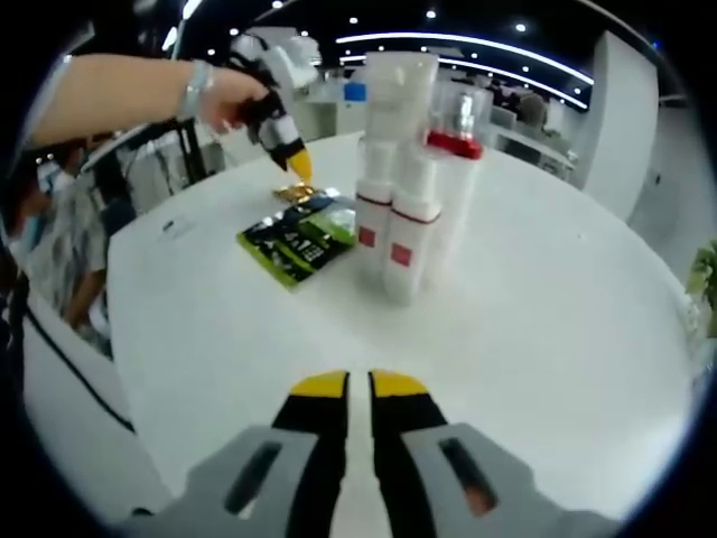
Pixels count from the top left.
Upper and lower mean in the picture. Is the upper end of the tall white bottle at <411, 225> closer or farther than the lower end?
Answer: closer
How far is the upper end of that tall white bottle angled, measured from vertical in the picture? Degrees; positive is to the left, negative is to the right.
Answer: -8
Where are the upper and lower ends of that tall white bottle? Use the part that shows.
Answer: <420, 148> and <398, 303>
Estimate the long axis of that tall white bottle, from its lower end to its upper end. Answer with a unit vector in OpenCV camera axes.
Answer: [0.02, -0.80, -0.60]
